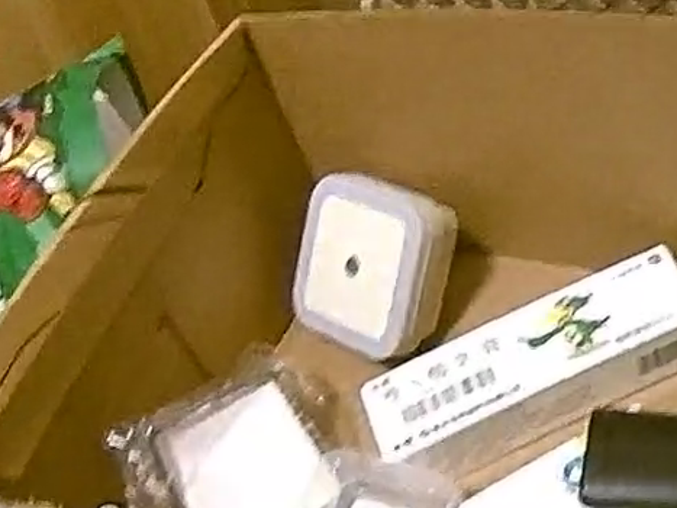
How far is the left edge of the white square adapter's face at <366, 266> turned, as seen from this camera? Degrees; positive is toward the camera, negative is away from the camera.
-42

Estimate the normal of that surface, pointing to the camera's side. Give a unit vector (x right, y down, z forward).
(-0.69, 0.02, -0.72)

